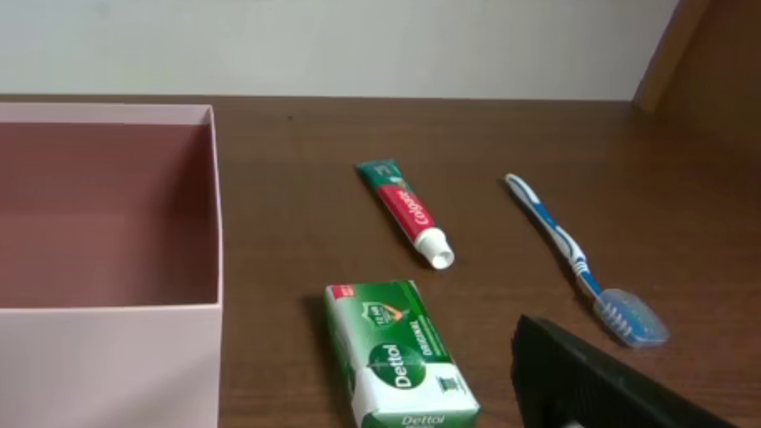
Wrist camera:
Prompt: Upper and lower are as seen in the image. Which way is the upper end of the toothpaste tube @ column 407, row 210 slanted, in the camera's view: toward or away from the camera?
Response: away from the camera

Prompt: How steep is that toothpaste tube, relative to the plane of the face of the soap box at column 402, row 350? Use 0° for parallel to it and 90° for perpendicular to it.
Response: 2°

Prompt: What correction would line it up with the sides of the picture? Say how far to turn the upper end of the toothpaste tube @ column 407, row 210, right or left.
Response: turn it right by 34°

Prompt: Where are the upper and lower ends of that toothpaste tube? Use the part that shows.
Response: column 371, row 156 and column 446, row 267

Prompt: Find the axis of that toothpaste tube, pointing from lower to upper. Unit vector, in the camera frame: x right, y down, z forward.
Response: x=-0.31, y=-0.54, z=0.78

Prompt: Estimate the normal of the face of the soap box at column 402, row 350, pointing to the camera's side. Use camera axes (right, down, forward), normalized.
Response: x=0.18, y=-0.81, z=-0.55

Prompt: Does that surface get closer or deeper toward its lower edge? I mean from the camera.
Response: closer

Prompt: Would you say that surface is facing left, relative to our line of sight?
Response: no

